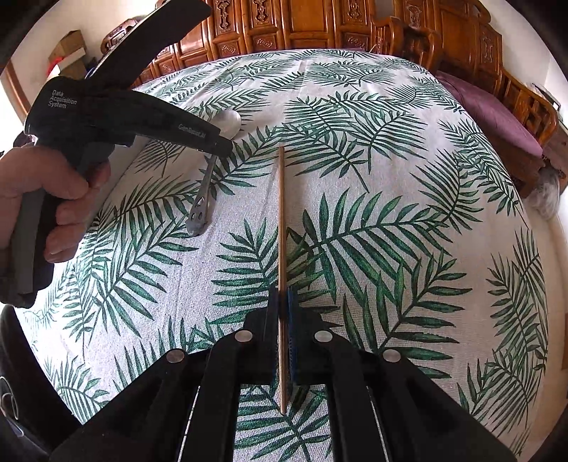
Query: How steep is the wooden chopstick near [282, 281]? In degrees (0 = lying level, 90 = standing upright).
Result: 0°
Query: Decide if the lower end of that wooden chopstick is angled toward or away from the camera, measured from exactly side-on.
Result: Toward the camera
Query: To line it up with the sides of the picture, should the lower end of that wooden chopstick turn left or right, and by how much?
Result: Turn it 1° left
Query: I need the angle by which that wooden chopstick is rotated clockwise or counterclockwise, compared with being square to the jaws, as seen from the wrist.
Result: 1° counterclockwise
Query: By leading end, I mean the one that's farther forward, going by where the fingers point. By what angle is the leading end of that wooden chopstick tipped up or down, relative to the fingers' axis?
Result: 47° up
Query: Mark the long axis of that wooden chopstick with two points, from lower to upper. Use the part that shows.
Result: [284, 414] and [281, 146]
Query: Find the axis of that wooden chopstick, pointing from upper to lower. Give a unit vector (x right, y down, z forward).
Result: x=0.01, y=0.86, z=-0.51
